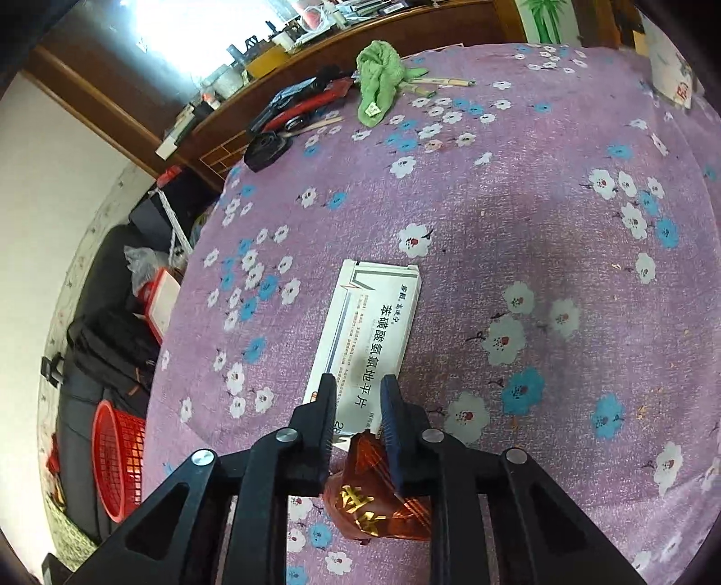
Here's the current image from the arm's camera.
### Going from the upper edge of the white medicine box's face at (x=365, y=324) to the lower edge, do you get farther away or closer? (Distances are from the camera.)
closer

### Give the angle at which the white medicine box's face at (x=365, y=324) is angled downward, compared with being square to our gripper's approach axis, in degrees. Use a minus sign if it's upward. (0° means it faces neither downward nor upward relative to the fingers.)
-37

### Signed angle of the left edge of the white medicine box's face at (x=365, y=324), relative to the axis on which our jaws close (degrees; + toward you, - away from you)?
-22

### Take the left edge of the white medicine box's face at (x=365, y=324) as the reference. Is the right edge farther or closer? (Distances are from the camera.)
closer

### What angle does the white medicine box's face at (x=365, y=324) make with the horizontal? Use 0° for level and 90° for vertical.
6 degrees

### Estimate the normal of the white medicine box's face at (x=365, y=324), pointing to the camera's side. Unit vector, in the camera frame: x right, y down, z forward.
(-0.36, -0.41, -0.84)

